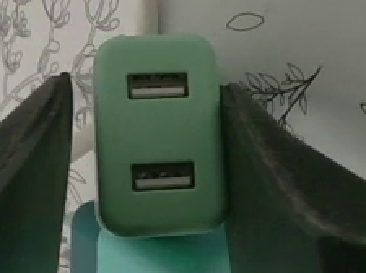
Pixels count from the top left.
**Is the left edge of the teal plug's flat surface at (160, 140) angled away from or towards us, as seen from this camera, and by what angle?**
Towards by 1 deg.

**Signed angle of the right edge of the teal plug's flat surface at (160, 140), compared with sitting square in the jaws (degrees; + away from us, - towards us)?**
0

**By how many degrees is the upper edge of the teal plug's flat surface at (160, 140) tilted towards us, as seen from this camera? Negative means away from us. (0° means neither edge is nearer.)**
2

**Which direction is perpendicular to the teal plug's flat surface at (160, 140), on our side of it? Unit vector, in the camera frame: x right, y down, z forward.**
(0.05, 0.02, -1.00)

